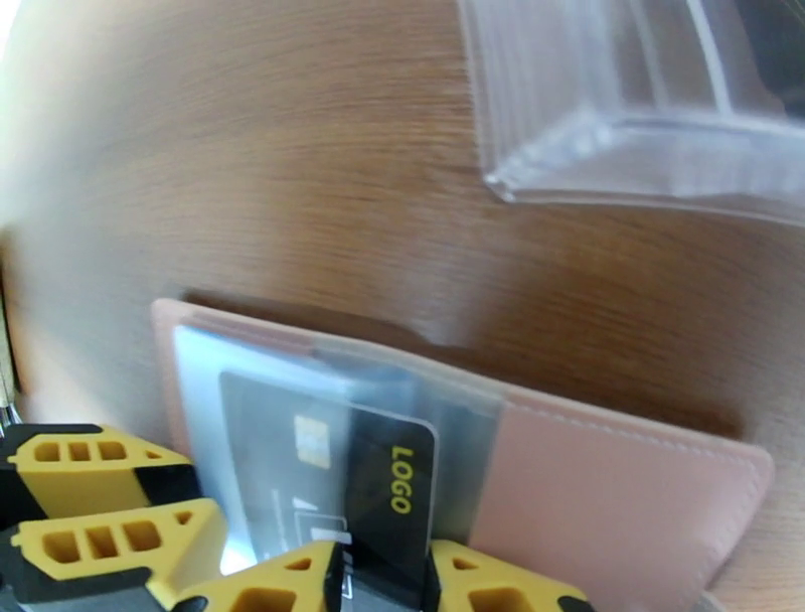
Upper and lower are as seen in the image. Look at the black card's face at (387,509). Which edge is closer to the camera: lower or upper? The upper edge
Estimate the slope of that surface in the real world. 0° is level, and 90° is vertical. 5 degrees
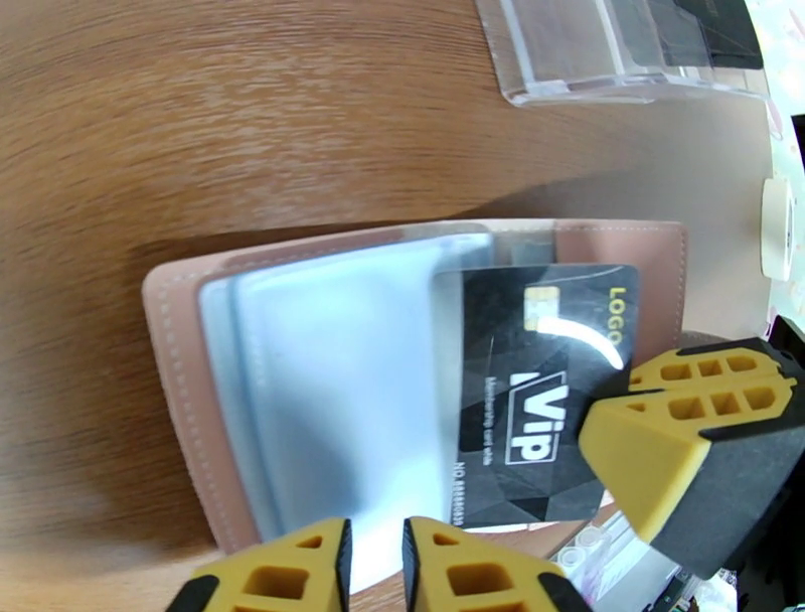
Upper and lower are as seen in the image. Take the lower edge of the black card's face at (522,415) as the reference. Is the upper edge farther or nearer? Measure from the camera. Nearer
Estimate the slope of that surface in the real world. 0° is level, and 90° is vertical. 31 degrees
